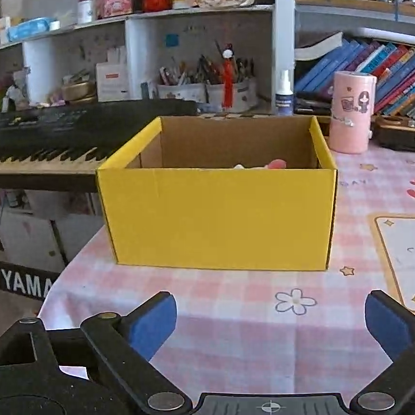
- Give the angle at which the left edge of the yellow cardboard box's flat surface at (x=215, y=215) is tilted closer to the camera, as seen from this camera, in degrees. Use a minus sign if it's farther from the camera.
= -10
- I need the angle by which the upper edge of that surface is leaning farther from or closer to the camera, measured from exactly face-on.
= 30 deg closer
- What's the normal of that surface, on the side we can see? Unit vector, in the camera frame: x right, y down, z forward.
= (-0.17, 0.48, -0.86)
